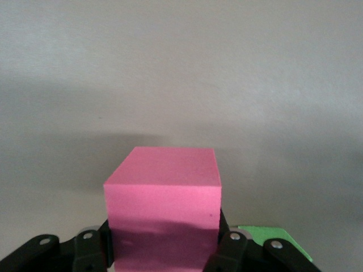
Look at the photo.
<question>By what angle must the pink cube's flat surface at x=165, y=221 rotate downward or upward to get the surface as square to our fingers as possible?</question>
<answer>Turn it 11° up</answer>
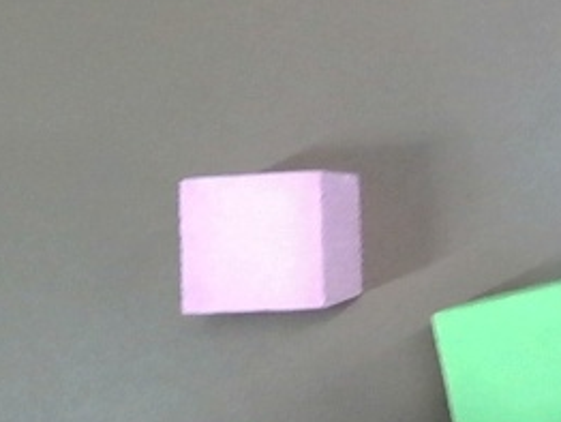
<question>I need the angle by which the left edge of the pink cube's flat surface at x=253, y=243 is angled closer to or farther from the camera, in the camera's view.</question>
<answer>23° farther</answer>
